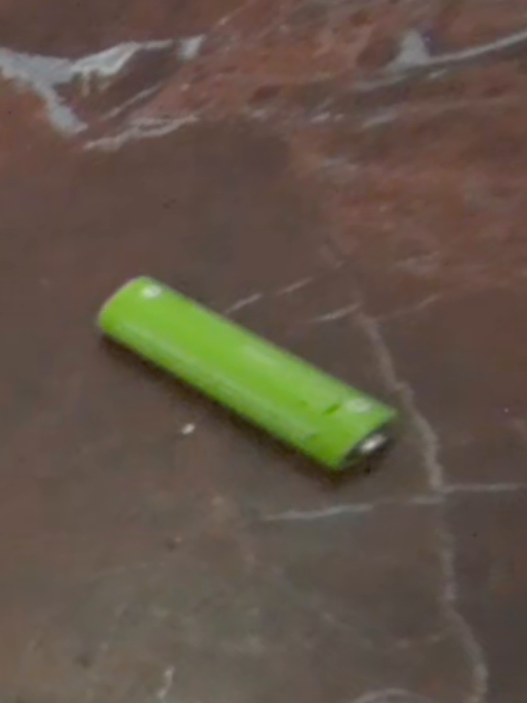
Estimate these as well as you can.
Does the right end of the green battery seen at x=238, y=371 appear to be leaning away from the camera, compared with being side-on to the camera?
No.
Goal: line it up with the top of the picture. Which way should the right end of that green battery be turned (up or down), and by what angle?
Turn it up by 29°.
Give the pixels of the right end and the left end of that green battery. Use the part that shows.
x=383, y=452 and x=109, y=299
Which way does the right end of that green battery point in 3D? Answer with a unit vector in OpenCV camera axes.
x=0.75, y=0.58, z=-0.31
